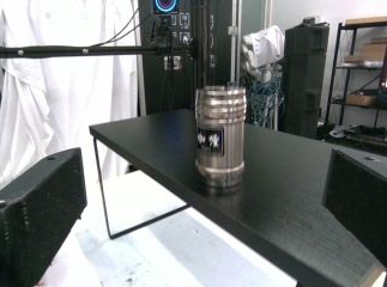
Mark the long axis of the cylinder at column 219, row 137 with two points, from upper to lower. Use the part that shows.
column 219, row 86 and column 218, row 187
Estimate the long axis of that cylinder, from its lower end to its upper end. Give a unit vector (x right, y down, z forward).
x=-0.02, y=-0.95, z=-0.30
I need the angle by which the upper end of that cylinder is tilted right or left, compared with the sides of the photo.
0°
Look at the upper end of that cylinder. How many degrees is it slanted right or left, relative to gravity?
right by 1°
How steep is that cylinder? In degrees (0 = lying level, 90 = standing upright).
88°
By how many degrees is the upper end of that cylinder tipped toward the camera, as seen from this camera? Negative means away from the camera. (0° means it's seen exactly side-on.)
17
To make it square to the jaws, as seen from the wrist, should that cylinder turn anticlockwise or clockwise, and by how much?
turn it clockwise by 3°
